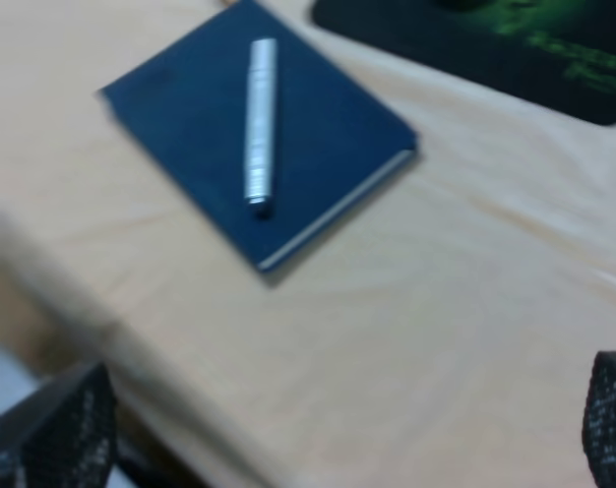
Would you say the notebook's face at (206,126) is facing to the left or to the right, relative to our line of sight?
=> left
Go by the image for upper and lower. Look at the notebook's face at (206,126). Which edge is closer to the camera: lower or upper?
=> lower
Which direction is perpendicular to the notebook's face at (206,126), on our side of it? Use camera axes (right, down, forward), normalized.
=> [-0.08, -0.46, -0.88]
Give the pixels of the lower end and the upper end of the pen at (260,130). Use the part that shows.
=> (257,216) and (263,38)
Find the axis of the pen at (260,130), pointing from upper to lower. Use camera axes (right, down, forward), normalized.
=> [0.01, 0.86, -0.50]
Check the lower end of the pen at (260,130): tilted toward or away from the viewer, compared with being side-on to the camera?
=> toward
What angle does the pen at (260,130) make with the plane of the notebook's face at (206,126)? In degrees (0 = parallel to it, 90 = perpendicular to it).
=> 2 deg
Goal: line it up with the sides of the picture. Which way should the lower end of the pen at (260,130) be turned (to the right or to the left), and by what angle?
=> turn it right by 2 deg
